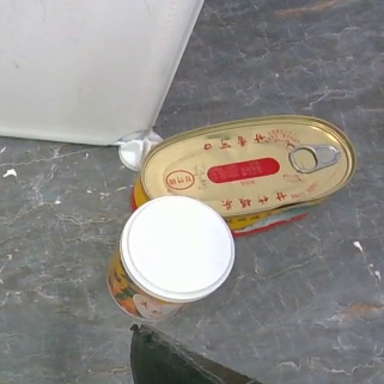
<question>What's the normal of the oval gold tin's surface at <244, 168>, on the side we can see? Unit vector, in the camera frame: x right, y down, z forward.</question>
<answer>(0.28, -0.46, -0.84)</answer>
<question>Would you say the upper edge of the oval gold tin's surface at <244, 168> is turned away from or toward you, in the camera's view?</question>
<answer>away</answer>
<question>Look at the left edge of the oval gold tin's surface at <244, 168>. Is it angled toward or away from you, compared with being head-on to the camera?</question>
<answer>toward</answer>
